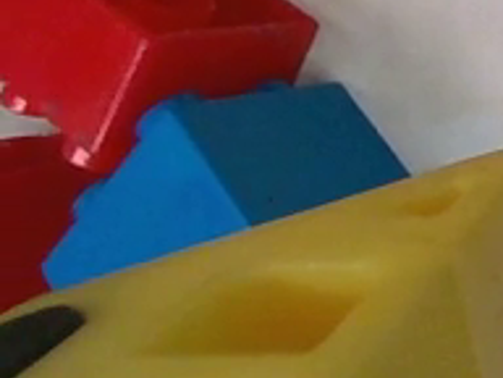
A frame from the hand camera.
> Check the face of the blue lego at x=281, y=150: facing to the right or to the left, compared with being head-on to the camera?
to the right
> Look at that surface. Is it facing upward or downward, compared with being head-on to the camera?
upward
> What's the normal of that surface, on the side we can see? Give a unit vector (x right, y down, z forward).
[0.42, -0.68, -0.60]
